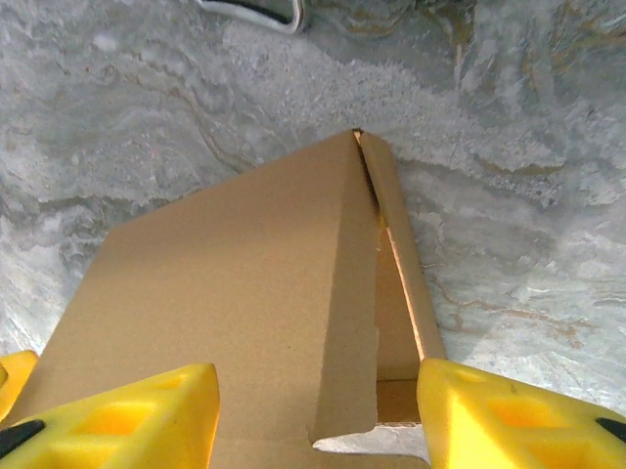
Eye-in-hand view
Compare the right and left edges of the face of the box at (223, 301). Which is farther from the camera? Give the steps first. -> Normal (right, down, forward): [-0.54, -0.55, -0.64]
Result: Left
